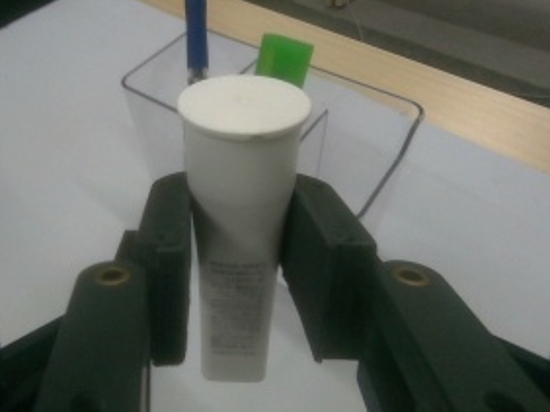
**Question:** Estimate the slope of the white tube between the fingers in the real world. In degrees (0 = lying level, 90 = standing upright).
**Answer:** 76°

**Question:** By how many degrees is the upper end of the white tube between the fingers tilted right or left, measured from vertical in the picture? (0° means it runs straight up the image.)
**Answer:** 2° right

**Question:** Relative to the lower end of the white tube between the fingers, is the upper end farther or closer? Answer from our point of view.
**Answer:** closer

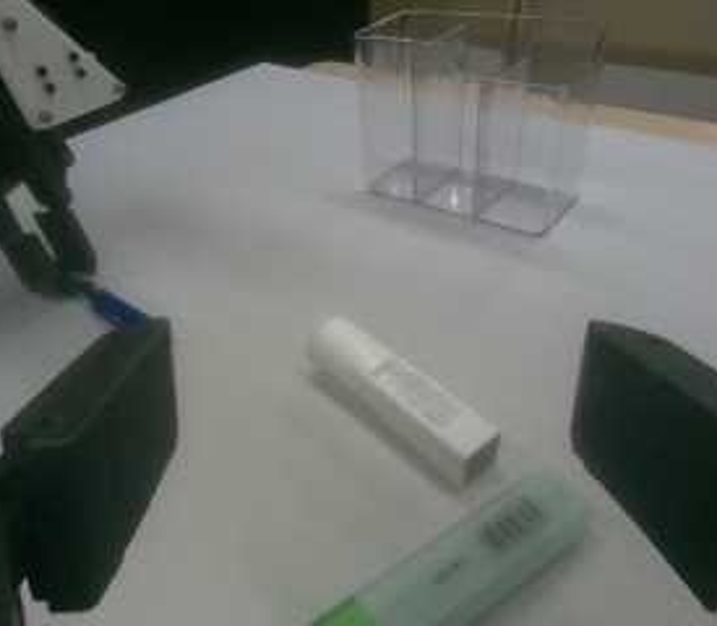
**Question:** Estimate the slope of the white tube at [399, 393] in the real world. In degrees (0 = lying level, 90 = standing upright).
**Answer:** 2°

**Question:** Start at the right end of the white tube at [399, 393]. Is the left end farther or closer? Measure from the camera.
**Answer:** farther

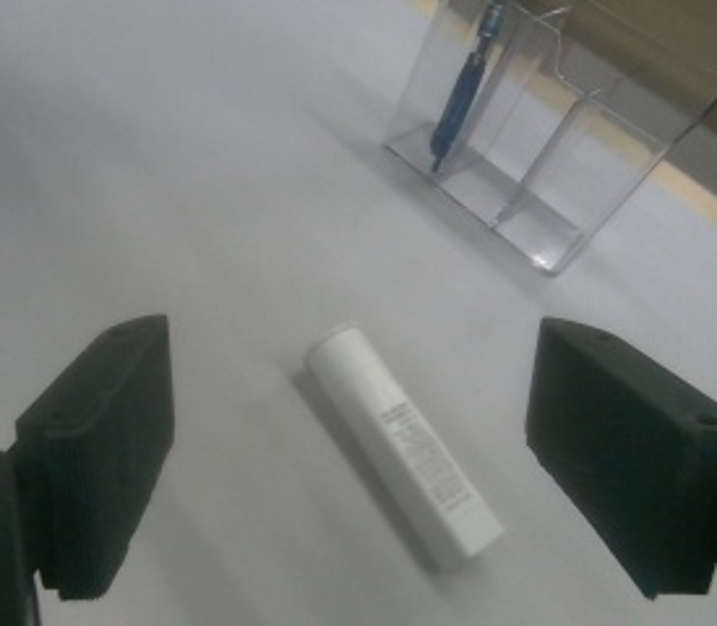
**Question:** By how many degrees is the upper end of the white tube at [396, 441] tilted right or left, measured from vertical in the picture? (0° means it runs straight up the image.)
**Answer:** 35° left

